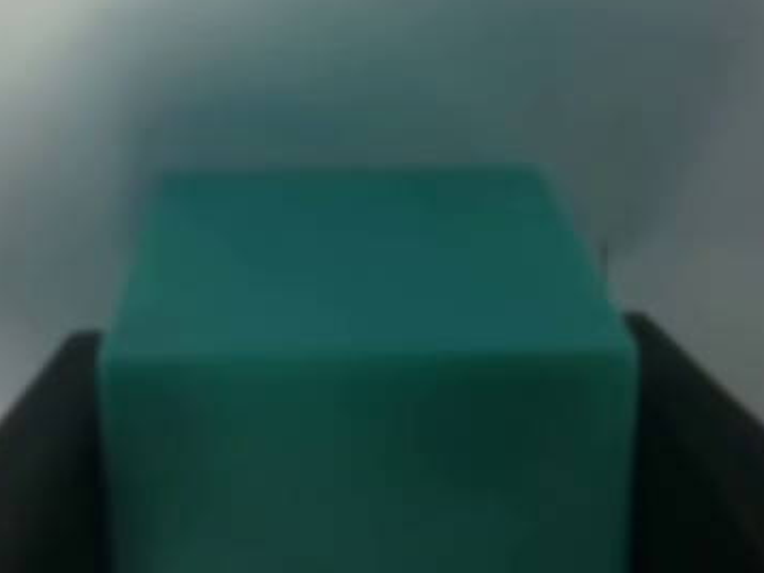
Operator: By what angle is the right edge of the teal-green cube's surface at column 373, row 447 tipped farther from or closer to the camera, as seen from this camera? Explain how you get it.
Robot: Normal (right, down, forward): (0.09, 0.37, -0.92)
Result: farther from the camera by 5°
